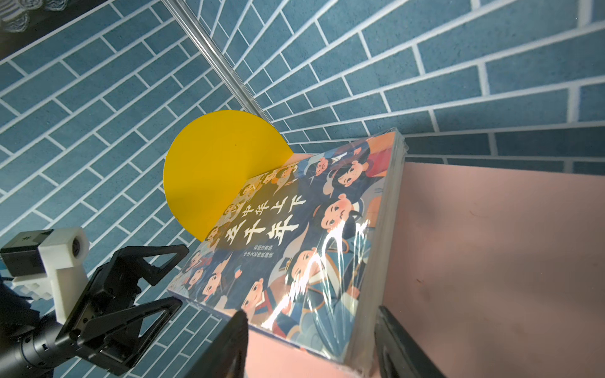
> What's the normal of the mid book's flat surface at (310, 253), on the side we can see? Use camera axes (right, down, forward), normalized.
[-0.59, -0.68, -0.43]
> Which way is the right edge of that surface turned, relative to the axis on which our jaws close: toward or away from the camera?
Toward
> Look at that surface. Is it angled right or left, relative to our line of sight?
Left
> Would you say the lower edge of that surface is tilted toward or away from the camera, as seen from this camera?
Toward
